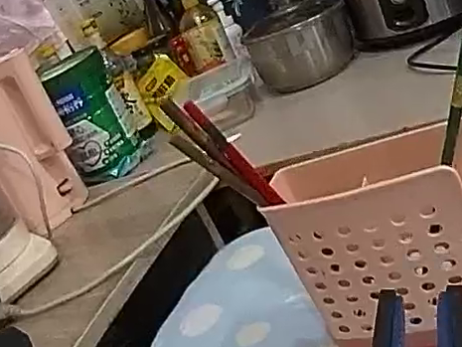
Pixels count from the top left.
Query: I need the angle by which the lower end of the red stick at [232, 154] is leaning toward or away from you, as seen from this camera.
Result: 11 degrees away.
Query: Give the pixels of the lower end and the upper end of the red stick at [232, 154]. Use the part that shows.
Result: [280, 205] and [185, 101]
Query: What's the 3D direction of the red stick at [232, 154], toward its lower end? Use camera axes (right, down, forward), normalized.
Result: [0.67, 0.71, 0.21]
